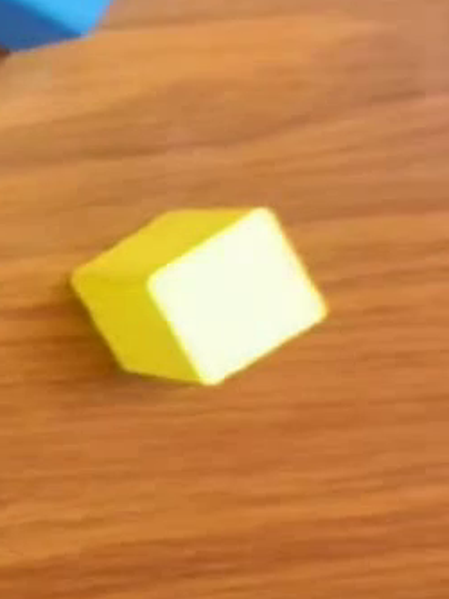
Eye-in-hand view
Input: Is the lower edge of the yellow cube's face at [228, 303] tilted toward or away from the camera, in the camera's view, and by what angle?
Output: away by 7 degrees
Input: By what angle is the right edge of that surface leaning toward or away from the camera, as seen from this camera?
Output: away by 33 degrees
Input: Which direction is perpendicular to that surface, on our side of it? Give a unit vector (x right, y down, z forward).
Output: x=0.54, y=0.10, z=-0.83
